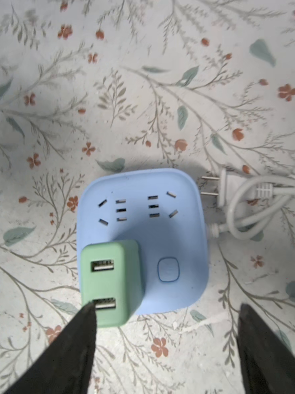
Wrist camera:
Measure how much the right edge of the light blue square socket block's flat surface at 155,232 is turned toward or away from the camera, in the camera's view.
7 degrees toward
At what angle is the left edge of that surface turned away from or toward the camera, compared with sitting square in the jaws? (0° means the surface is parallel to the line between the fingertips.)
5 degrees away
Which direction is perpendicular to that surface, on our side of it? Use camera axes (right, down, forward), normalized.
(-0.16, -0.17, -0.97)
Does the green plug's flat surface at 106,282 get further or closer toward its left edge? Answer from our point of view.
further
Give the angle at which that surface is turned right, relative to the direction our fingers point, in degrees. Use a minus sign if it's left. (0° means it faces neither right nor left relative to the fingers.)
-5
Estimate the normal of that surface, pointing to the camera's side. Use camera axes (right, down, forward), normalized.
(-0.15, -0.15, -0.98)
